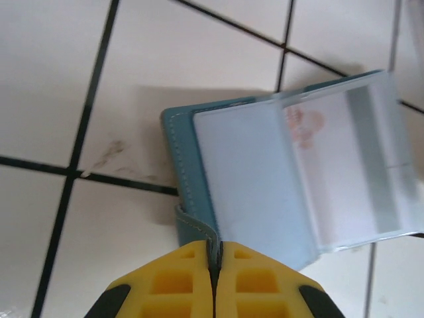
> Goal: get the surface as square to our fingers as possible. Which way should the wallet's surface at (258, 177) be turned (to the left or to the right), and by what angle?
Turn it left by 33°
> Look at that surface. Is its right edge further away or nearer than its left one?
Further away
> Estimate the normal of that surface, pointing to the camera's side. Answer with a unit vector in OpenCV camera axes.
[0.50, -0.03, -0.87]
